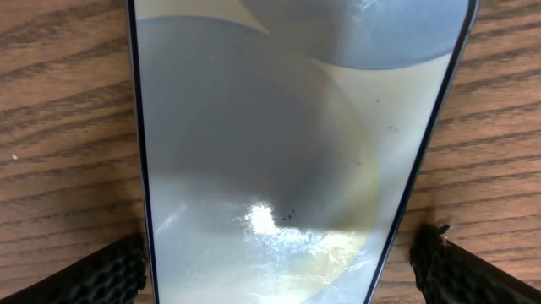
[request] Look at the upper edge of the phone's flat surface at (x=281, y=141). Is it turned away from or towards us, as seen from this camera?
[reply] towards
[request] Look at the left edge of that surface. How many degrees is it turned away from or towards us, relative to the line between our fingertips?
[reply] towards by 1°
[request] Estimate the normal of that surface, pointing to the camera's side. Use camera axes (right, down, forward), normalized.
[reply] (0.02, 0.39, -0.92)
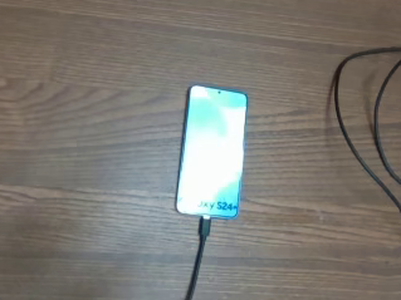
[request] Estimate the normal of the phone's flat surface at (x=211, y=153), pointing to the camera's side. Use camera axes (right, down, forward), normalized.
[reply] (0.23, -0.20, -0.95)
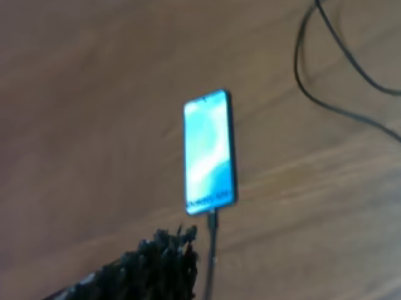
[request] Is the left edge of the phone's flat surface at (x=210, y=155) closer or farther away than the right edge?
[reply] farther away
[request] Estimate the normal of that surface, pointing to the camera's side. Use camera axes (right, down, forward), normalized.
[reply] (-0.69, -0.21, -0.69)
